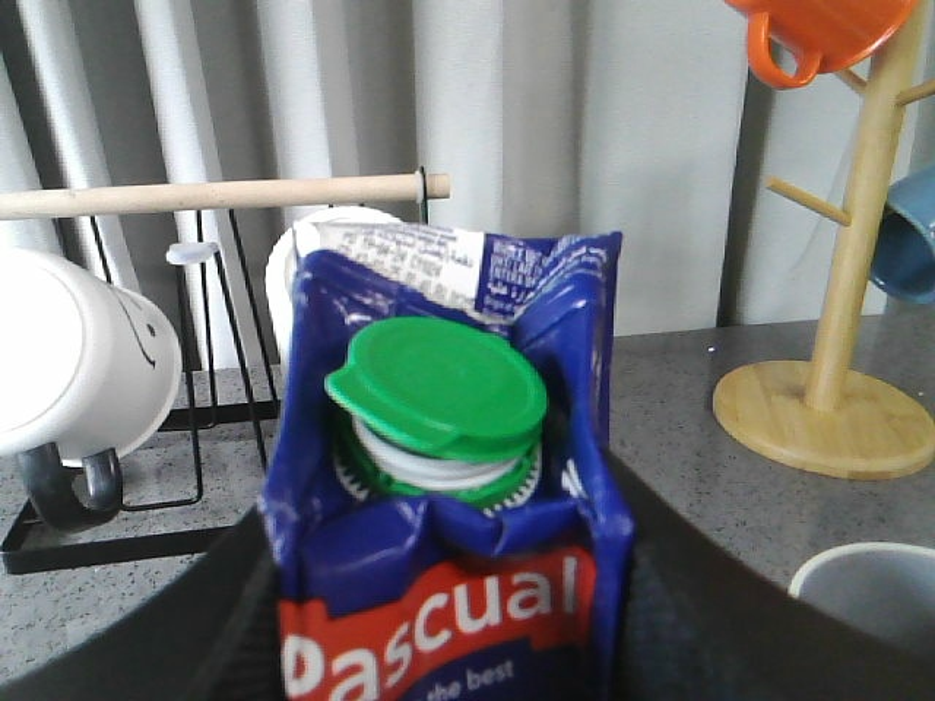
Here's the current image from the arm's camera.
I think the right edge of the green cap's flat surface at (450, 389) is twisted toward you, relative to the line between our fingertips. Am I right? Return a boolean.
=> false
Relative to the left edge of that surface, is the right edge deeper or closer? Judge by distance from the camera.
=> deeper
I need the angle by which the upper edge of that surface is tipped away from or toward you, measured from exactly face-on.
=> away by 54°
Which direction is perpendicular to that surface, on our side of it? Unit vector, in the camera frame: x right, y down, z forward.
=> x=0.19, y=-0.82, z=-0.54
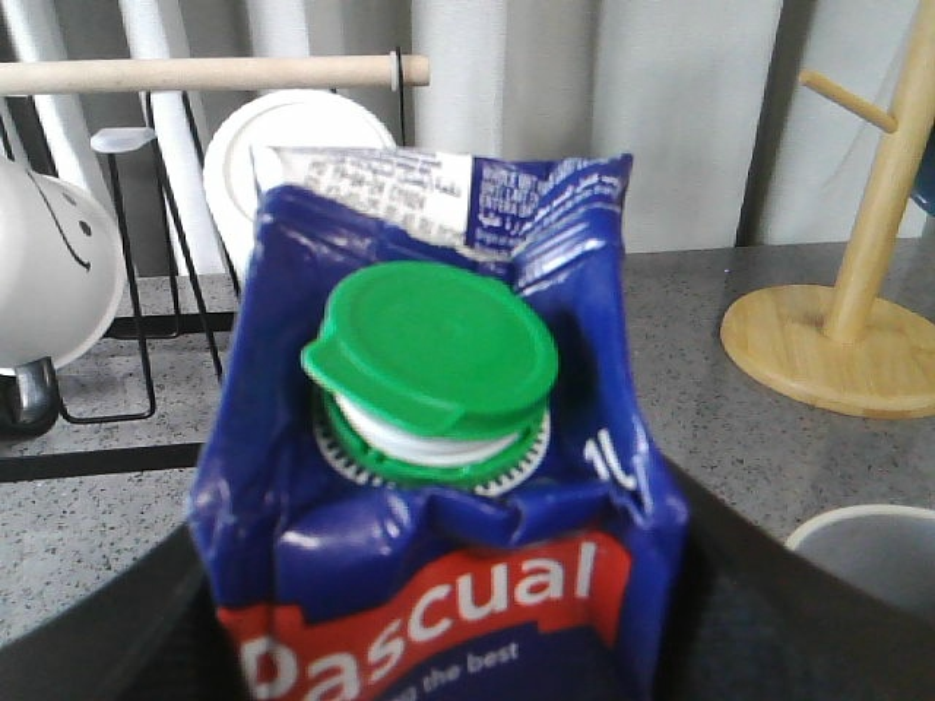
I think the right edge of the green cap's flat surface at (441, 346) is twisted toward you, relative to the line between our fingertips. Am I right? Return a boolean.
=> false
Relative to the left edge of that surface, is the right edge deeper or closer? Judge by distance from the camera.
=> deeper
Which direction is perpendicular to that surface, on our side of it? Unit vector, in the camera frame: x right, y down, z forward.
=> x=0.22, y=-0.71, z=-0.67
